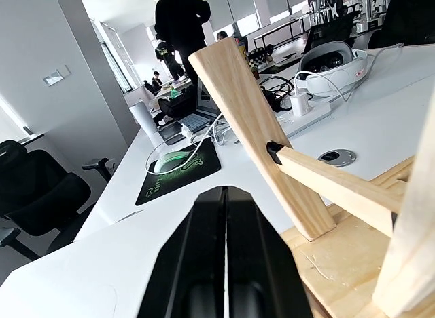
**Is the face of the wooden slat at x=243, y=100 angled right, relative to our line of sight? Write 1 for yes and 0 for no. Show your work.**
Normal (right, down, forward): x=0.17, y=0.14, z=-0.98
Result: 1

